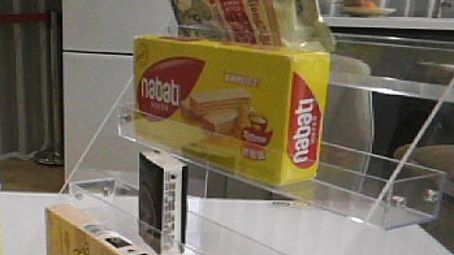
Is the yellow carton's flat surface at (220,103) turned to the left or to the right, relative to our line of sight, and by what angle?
To the left by 50°.
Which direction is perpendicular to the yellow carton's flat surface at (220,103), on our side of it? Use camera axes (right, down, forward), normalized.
x=-0.76, y=0.10, z=-0.64
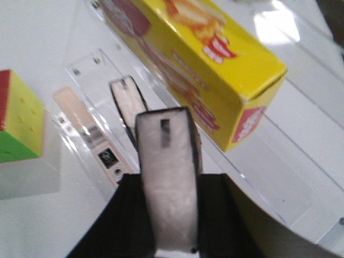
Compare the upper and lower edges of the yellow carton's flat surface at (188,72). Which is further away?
The lower edge.
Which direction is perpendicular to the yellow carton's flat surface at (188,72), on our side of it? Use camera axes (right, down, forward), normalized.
x=-0.78, y=0.57, z=-0.25
